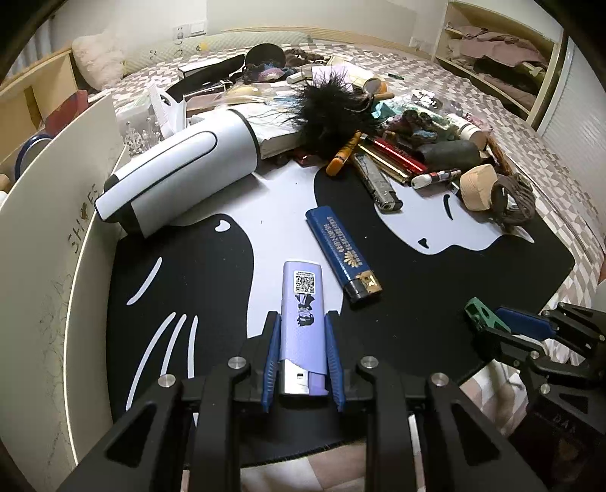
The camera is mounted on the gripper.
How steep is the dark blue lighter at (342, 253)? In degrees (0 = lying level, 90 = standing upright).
1°.
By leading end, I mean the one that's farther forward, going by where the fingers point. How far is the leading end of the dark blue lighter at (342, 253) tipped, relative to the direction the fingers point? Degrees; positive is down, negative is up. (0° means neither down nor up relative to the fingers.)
-40
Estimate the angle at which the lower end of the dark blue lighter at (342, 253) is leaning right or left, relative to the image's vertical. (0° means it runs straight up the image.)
Right by 31°.
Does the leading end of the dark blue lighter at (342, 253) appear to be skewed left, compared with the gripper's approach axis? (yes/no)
Yes.
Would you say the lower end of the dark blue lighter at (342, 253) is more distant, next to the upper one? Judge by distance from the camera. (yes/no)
No.
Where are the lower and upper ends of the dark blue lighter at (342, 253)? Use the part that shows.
(369, 299) and (313, 207)
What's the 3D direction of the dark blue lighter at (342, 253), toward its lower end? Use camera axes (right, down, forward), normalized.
x=0.38, y=0.74, z=-0.56
